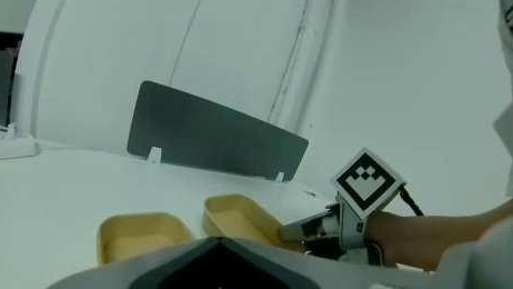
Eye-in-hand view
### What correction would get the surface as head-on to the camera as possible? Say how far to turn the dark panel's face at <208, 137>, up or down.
turn it 17 degrees up

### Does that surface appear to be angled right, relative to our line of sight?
yes

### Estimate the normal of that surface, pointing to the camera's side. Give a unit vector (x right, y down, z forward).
x=0.56, y=0.32, z=-0.76

